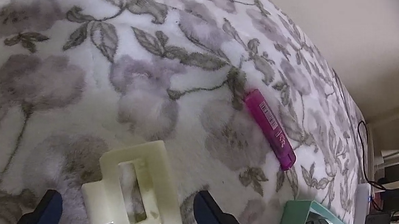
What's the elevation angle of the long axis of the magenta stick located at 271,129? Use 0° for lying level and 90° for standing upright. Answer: 1 degree
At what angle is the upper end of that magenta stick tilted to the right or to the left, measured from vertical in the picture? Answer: 30 degrees left
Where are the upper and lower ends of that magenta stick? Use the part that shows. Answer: 248,92 and 291,167
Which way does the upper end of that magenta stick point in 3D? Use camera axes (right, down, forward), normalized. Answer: [-0.60, -0.80, -0.03]
